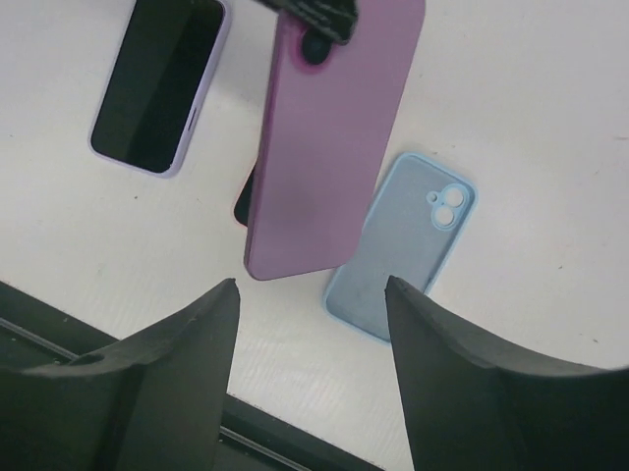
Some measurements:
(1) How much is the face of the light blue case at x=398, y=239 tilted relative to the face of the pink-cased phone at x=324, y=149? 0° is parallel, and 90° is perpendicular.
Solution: 46°
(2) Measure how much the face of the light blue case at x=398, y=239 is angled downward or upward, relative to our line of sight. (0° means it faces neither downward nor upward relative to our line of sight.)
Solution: 2° downward
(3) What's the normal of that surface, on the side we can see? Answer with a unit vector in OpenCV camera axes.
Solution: (0.03, 0.02, -1.00)
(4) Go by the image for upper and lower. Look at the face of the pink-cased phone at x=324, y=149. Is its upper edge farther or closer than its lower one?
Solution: Closer
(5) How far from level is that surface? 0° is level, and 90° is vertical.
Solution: 46°
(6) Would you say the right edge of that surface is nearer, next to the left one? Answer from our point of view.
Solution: No
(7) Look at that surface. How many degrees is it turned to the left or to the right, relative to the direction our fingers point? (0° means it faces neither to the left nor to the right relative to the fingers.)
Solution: 34° to the right
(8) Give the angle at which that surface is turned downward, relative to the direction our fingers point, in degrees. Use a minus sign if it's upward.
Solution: -13
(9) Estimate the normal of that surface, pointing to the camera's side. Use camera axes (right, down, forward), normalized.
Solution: (0.54, 0.51, -0.67)
